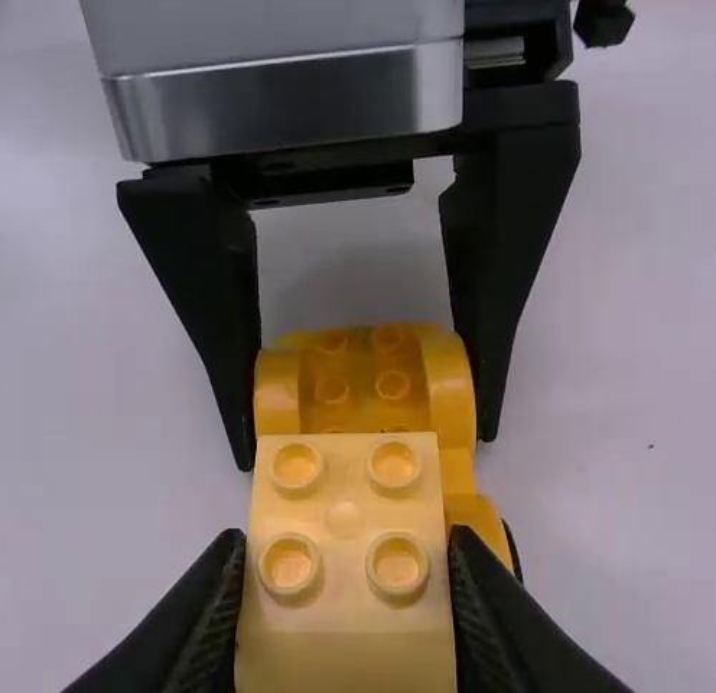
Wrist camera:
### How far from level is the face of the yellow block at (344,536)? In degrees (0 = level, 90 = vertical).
1°.

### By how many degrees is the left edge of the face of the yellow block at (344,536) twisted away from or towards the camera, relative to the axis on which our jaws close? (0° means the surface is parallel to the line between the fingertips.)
2° away.

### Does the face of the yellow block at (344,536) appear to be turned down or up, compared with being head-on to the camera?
Up.

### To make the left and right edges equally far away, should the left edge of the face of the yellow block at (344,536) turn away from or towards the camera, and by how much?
Turn it 3° towards the camera.

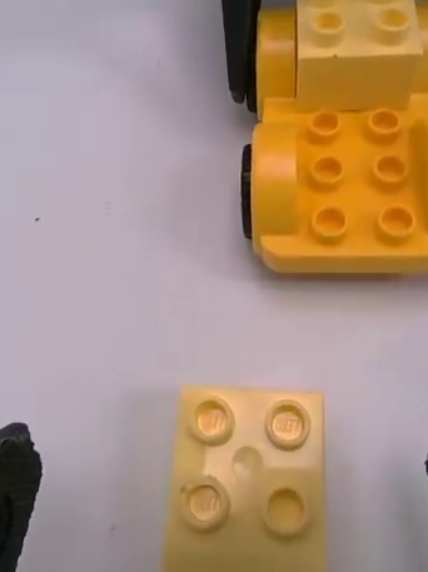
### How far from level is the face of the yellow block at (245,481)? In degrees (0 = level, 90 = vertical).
1°.

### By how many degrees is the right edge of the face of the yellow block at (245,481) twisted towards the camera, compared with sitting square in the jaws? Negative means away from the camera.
4

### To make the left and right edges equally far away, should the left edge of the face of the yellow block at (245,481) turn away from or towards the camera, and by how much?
Turn it 2° towards the camera.

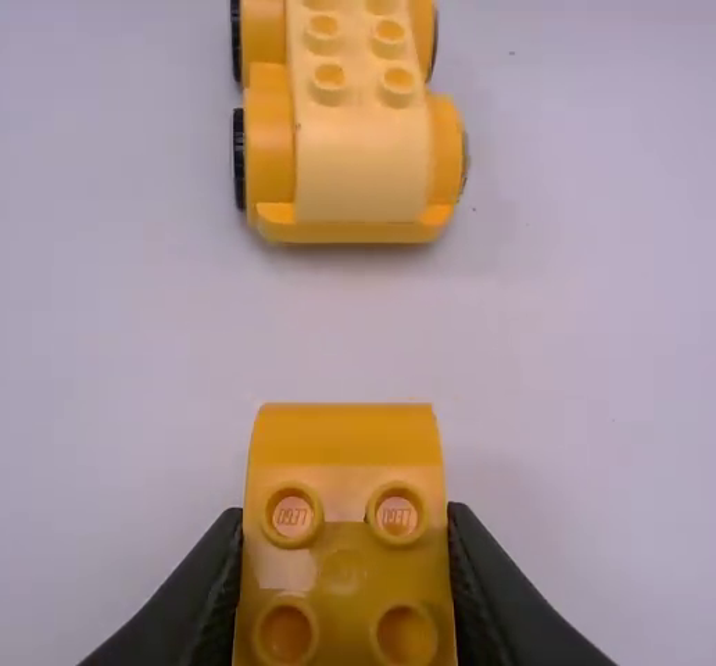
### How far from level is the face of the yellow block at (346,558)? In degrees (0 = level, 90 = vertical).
7°.

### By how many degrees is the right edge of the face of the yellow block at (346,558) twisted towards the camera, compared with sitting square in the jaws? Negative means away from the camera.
-1

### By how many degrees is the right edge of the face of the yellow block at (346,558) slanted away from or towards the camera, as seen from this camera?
1° away.

